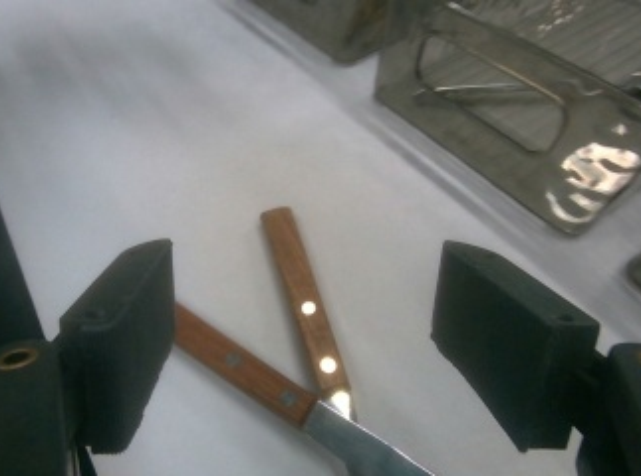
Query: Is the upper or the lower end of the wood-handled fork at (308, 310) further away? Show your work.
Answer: Ends: lower (345, 420); upper (274, 208)
Axis, upper to lower (right, down, forward): [0.31, 0.76, -0.57]
Result: Upper
